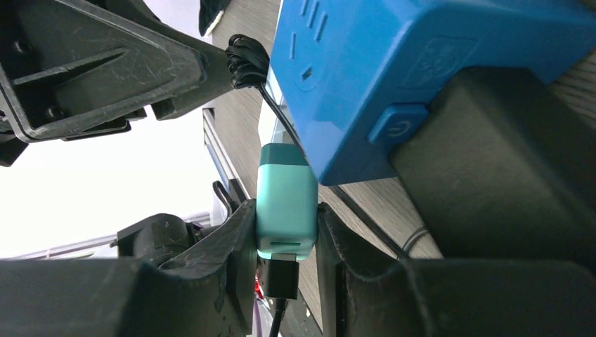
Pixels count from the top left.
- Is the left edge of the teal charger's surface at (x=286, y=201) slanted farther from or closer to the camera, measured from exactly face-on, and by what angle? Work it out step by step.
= Normal (right, down, forward): (0.09, -0.25, -0.96)
Result: closer by 3 degrees
